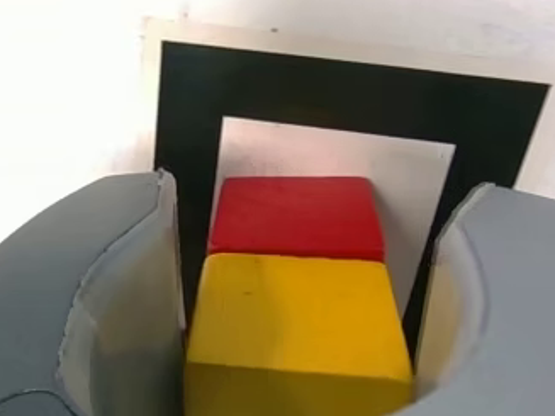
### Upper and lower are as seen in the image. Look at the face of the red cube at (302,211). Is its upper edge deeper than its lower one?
yes

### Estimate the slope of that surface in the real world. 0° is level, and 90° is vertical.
90 degrees

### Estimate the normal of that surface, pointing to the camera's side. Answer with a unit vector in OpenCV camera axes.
[0.02, -0.90, -0.43]

